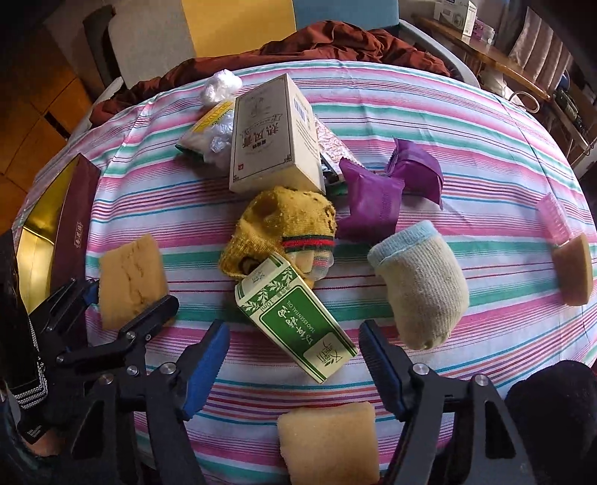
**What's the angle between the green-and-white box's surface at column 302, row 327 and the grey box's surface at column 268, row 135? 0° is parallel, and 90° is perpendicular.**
45 deg

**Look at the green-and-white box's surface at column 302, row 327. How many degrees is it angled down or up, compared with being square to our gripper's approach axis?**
up by 6 deg

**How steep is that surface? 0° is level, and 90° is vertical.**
33 deg

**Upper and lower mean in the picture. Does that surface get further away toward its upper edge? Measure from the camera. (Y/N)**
N

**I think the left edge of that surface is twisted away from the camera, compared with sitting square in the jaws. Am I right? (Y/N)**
N

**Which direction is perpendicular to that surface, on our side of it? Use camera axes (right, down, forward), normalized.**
[0.26, 0.07, -0.96]

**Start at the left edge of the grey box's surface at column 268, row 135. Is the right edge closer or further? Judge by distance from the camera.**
closer

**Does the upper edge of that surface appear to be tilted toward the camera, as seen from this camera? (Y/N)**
N

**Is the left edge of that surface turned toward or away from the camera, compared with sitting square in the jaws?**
away from the camera

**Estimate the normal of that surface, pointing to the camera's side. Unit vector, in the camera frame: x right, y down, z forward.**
[-0.45, -0.15, -0.88]

